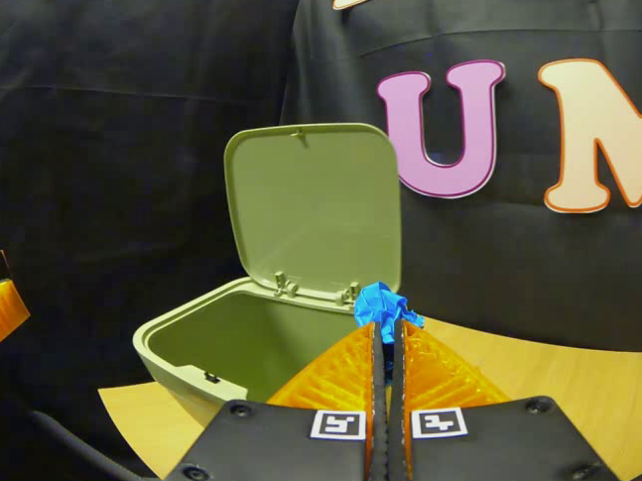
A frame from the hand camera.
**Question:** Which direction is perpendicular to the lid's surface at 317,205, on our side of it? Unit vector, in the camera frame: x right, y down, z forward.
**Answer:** [-0.40, 0.35, -0.85]

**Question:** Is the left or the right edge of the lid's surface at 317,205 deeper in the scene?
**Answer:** The left edge

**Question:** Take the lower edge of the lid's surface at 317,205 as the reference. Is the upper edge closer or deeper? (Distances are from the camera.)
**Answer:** Closer

